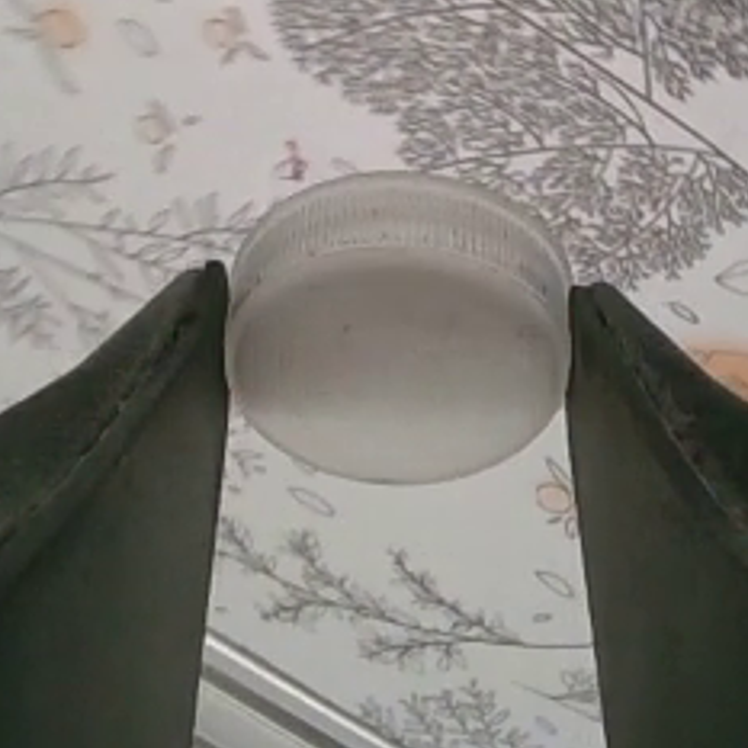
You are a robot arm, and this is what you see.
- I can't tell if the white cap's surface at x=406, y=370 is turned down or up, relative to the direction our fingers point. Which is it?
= up
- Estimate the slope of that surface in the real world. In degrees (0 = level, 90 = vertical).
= 19 degrees
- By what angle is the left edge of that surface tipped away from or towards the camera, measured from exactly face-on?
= away by 2 degrees
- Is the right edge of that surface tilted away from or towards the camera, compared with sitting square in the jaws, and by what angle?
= towards by 1 degree
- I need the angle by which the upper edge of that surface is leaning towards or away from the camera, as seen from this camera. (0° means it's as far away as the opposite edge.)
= towards by 42 degrees
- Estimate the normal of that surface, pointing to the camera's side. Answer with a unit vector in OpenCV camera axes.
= [-0.05, 0.67, -0.74]
